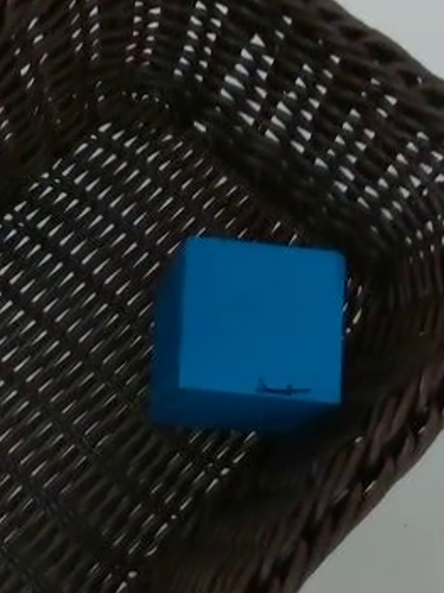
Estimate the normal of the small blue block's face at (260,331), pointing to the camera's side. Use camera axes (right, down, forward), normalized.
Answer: [0.12, -0.41, -0.91]
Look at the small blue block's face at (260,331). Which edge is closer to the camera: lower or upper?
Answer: lower
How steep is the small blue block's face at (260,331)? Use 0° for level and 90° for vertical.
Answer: 9°
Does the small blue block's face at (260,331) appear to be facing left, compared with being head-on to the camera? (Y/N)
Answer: N
